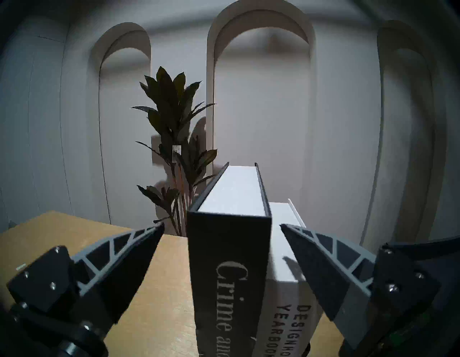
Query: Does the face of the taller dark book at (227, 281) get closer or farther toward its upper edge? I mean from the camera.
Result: Closer.
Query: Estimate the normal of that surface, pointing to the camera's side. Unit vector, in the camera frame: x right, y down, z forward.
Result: (-0.09, 0.23, -0.97)
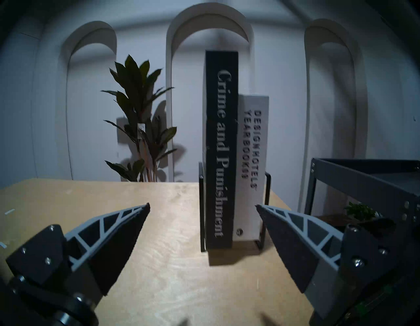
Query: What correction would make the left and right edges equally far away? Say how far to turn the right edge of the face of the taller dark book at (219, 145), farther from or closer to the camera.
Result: Turn it closer to the camera by 9°.
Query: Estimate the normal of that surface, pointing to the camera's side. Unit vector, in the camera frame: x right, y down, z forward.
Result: (0.10, 0.19, -0.98)
